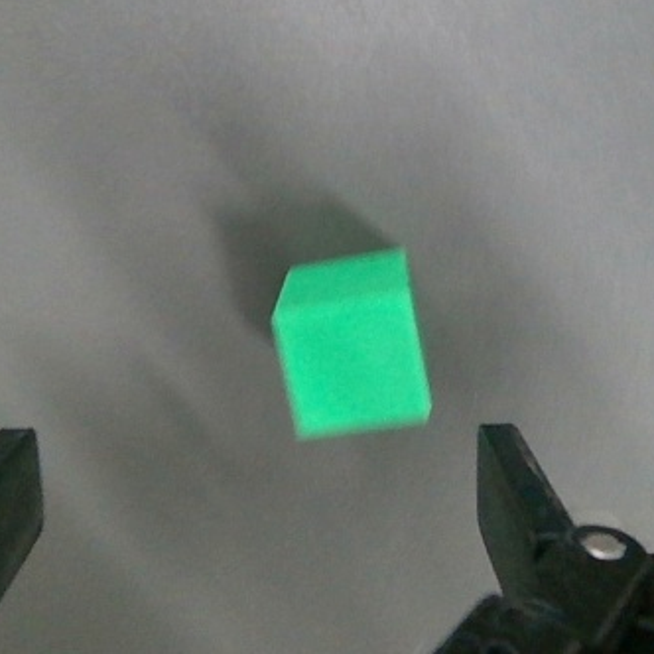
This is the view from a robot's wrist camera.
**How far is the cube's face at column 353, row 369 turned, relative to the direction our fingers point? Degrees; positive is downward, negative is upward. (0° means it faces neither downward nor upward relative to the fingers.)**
7

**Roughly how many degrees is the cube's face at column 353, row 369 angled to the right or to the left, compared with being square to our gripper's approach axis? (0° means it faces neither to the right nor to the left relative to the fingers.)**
To the left by 5 degrees

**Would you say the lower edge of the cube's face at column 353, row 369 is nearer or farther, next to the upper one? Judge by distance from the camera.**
Farther

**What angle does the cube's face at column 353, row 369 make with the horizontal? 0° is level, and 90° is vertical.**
0 degrees

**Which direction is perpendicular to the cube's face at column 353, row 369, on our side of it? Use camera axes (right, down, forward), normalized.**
x=-0.06, y=0.38, z=-0.92

